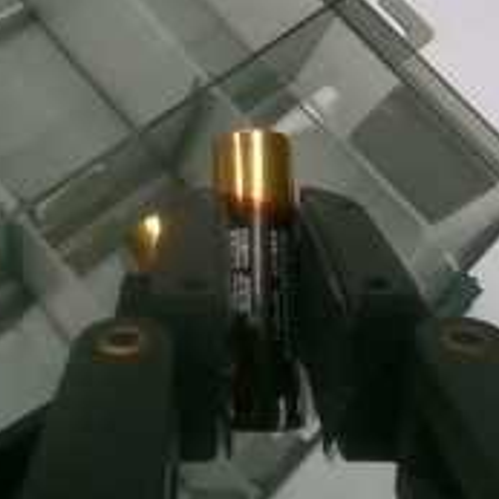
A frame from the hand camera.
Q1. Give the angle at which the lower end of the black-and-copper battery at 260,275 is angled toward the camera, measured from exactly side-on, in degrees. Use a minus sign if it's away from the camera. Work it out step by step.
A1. Ends: lower 269,428; upper 252,130
Axis, upper to lower (right, down, forward): (0.05, 1.00, -0.04)
Result: 0

